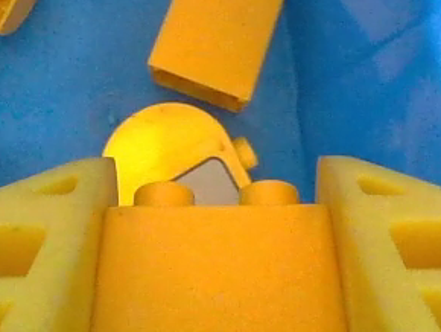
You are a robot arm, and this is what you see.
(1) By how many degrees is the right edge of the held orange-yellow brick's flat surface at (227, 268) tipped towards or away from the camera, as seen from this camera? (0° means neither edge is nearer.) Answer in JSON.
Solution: {"direction": "away", "degrees": 2}
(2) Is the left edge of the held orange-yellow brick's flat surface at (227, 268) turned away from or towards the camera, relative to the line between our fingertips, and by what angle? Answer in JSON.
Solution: {"direction": "towards", "degrees": 1}
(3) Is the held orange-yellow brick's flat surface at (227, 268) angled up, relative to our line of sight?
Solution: Yes.
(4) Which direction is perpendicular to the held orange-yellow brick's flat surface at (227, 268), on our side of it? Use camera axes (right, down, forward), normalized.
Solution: x=0.03, y=-0.37, z=-0.93
